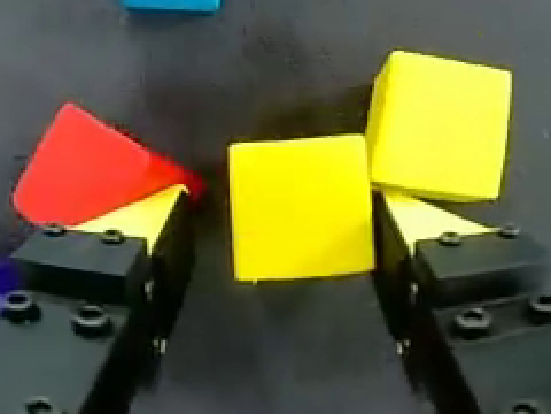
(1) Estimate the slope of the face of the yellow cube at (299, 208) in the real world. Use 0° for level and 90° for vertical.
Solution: 2°
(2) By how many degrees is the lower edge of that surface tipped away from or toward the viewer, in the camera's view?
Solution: 0°
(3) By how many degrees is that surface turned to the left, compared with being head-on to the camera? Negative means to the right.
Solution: 1
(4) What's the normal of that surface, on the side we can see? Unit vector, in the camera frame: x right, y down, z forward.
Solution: x=-0.07, y=-0.01, z=-1.00
